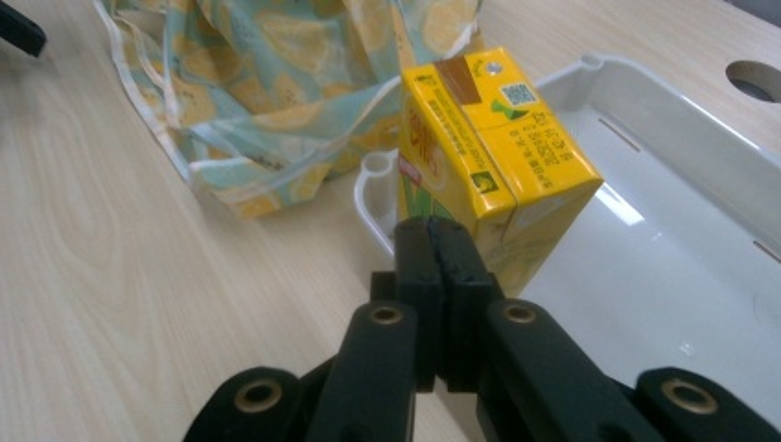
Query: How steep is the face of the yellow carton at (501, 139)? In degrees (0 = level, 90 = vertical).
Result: 2°
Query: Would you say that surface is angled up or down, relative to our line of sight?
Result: Up
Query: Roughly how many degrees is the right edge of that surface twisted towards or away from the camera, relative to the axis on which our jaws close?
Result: Towards the camera by 1°
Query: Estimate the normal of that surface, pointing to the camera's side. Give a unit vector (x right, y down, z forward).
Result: [-0.01, -0.51, -0.86]
